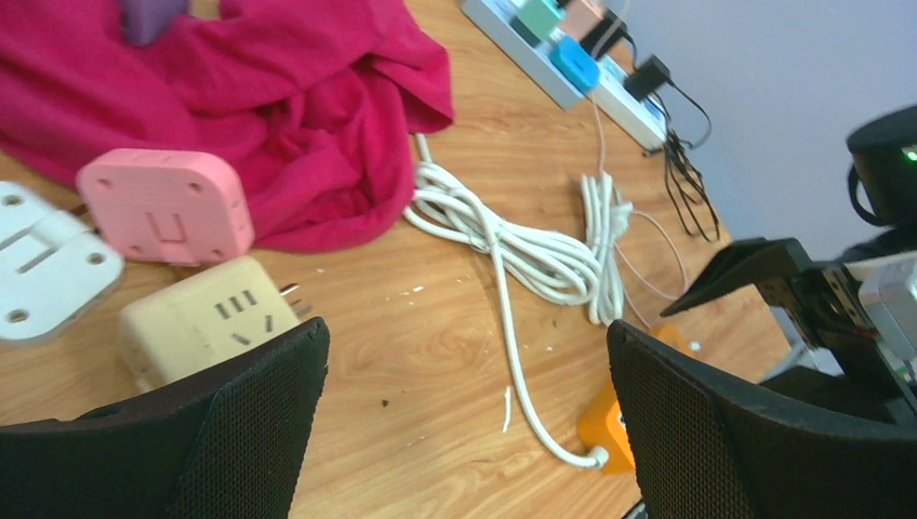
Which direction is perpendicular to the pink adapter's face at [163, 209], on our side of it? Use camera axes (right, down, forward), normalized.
[-0.01, 0.59, -0.81]
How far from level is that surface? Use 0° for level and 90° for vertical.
70 degrees.
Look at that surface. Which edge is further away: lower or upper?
The lower edge.
